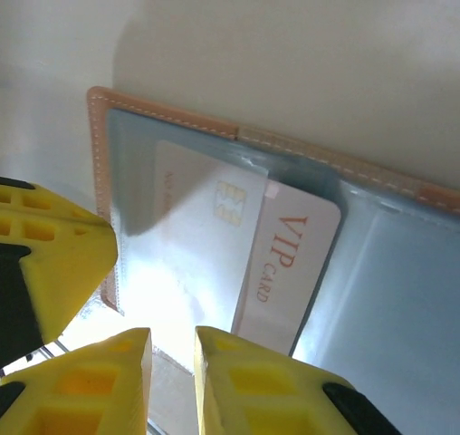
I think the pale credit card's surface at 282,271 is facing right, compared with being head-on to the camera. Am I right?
no

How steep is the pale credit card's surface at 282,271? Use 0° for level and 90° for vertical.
5 degrees

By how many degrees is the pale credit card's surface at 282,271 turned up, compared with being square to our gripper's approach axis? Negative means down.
-1

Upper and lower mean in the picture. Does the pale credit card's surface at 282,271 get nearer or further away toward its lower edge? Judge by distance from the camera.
further away

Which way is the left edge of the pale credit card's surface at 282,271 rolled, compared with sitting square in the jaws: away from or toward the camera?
away from the camera

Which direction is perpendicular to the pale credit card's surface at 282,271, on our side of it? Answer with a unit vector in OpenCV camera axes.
(-0.59, 0.32, -0.74)

